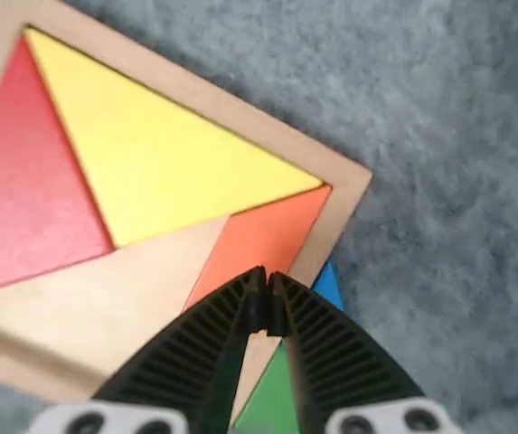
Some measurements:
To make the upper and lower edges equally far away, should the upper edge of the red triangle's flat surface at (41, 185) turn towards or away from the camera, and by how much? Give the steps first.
Normal (right, down, forward): x=-0.08, y=0.18, z=-0.98
Result: turn it 8° away from the camera
